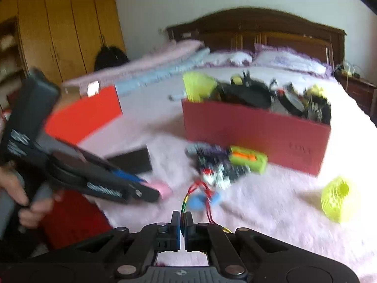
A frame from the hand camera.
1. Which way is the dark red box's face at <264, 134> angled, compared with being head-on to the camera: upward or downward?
downward
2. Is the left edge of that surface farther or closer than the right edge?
farther
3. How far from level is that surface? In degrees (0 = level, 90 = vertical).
89 degrees
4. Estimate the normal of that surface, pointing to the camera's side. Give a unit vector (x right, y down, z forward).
[-0.56, 0.45, -0.69]
